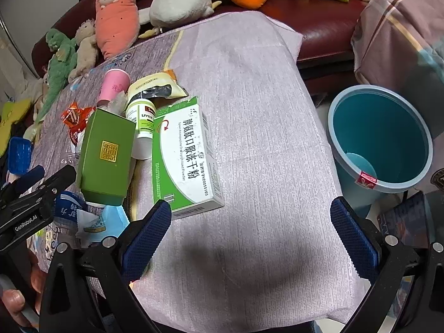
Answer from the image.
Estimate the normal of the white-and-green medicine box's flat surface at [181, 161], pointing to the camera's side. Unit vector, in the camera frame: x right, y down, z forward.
[-0.29, -0.44, -0.85]
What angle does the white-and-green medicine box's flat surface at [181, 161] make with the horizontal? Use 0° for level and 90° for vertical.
2 degrees
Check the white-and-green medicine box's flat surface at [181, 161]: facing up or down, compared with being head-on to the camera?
up
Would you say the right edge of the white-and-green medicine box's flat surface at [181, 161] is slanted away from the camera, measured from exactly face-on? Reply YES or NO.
NO
